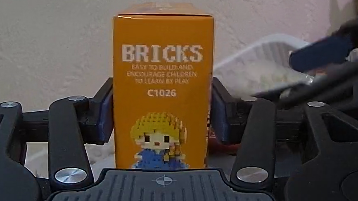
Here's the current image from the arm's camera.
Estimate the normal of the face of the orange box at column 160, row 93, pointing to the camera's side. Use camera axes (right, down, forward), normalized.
x=0.03, y=0.30, z=-0.95
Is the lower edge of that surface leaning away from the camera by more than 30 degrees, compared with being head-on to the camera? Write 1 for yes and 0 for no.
0
